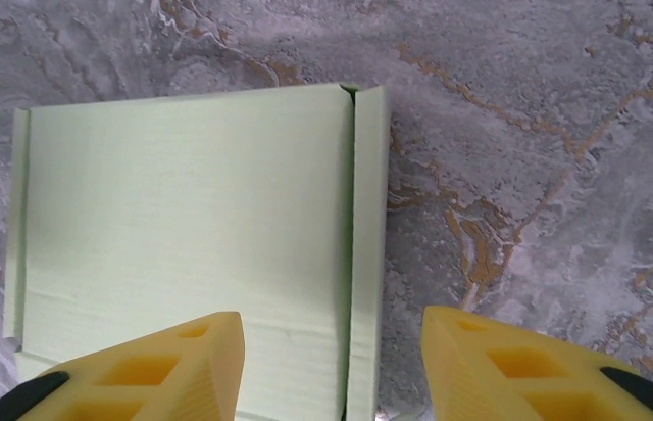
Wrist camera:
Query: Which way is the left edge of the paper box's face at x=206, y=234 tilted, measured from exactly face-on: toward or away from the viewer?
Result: Away from the viewer.
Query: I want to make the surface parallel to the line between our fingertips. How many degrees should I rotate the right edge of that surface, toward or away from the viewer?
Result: Turn it away from the viewer by 21°.
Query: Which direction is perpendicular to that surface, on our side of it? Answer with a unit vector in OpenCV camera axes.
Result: x=-0.37, y=0.06, z=-0.93
